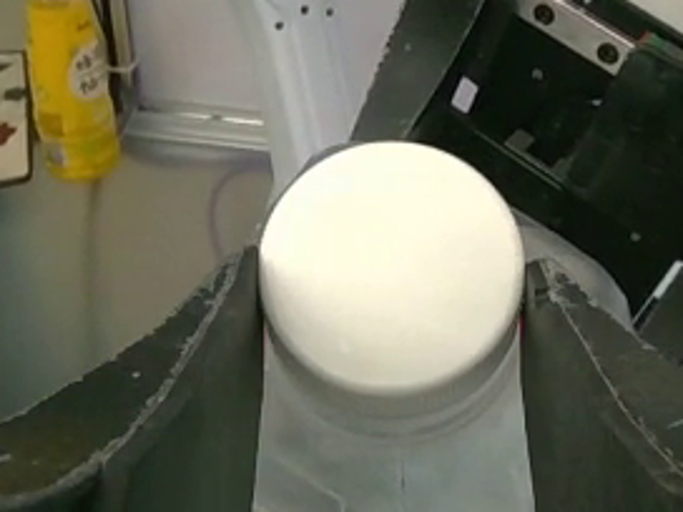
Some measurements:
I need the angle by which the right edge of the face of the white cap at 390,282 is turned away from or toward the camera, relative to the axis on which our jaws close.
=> 0 degrees
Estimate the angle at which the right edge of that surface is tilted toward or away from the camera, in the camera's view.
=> Toward by 1 degree
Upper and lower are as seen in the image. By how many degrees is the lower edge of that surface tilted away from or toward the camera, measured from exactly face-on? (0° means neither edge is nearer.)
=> Toward by 25 degrees
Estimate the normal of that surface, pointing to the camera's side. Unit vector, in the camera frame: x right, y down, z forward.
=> x=-0.06, y=-0.45, z=-0.89
